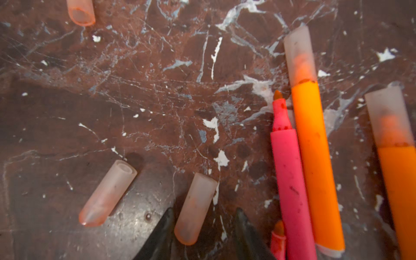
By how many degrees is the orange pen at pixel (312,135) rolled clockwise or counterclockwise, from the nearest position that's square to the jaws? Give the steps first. Ends: upper (294,29); lower (332,257)
Axis, lower to upper (right, down, forward): (-0.09, -0.99, 0.12)
Fingers: (-0.04, -0.44, 0.90)
Result: 6° counterclockwise
